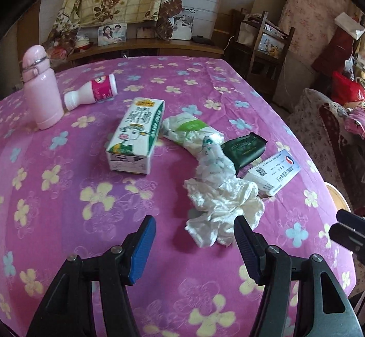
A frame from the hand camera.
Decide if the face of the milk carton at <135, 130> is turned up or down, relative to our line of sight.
Up.

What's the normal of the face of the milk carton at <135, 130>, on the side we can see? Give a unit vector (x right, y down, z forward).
x=0.15, y=-0.59, z=-0.80

